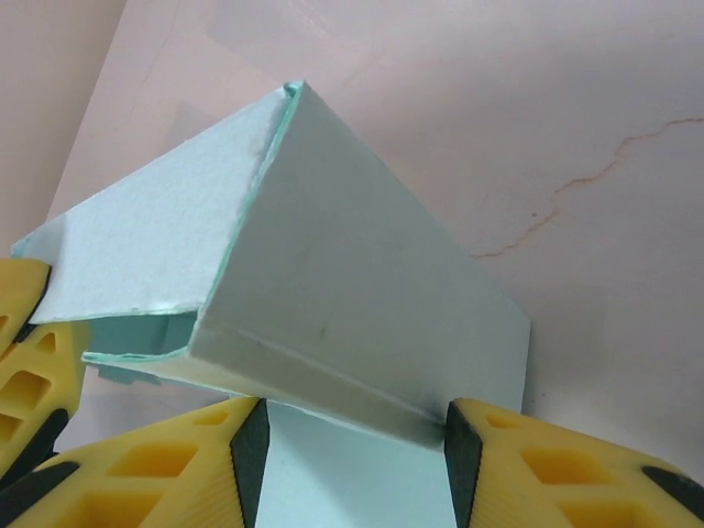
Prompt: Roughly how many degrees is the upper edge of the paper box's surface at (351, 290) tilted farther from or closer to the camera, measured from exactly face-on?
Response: 1 degree farther from the camera.

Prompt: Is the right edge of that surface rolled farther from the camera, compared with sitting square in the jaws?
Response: Yes.

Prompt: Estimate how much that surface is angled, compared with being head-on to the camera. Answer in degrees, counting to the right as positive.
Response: 44

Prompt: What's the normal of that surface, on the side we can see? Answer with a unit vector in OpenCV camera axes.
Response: x=0.70, y=-0.06, z=-0.71

